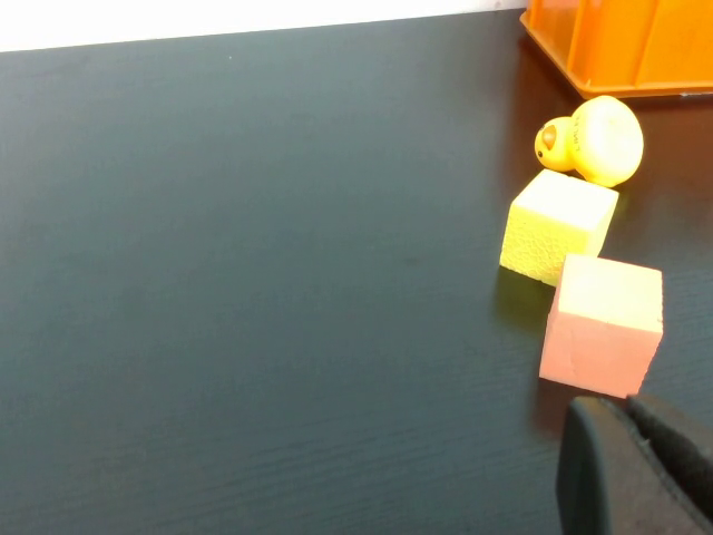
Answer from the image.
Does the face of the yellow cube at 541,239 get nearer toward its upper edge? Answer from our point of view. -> Yes
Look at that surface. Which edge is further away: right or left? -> Left
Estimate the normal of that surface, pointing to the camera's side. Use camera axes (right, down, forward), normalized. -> x=-0.58, y=0.50, z=-0.64
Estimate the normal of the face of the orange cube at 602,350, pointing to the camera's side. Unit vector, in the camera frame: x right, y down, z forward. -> x=-0.37, y=0.54, z=-0.76
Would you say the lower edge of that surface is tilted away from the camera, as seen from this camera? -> Yes
